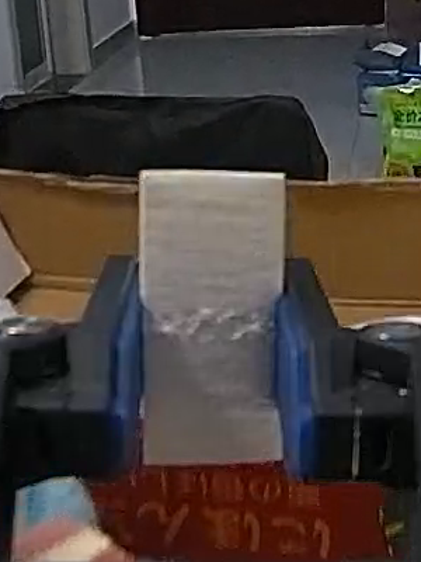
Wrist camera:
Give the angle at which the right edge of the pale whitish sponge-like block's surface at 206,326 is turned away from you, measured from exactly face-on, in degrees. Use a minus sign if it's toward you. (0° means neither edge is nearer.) -1
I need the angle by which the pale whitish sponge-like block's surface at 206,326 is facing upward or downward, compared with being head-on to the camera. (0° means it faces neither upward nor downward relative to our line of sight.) 6 degrees down.
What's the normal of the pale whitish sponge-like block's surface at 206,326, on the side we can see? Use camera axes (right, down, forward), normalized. [-0.02, 0.06, -1.00]
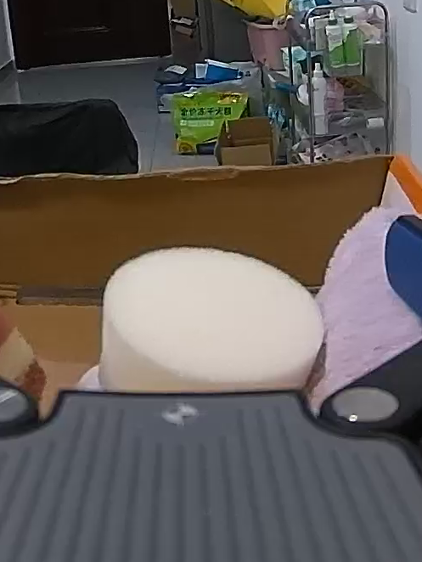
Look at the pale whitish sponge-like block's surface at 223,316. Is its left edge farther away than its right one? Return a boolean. False
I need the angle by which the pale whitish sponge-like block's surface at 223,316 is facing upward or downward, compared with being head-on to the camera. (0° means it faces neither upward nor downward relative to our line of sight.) 49 degrees up.
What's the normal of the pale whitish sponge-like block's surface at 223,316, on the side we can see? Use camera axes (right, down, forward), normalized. [0.18, -0.78, -0.60]
